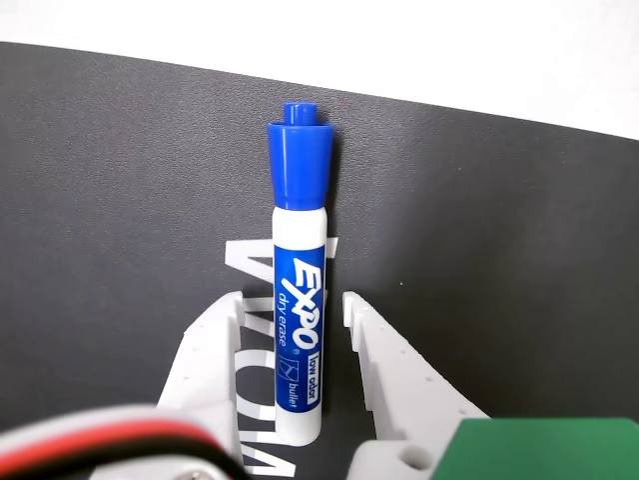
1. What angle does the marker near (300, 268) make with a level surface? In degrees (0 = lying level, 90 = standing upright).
1°
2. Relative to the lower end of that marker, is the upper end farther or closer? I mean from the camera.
closer
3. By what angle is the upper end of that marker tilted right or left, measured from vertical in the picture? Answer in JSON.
{"direction": "right", "degrees": 1}
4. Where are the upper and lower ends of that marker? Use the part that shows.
(302, 103) and (298, 445)
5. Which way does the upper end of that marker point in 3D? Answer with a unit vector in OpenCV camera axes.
[0.03, -0.94, -0.34]
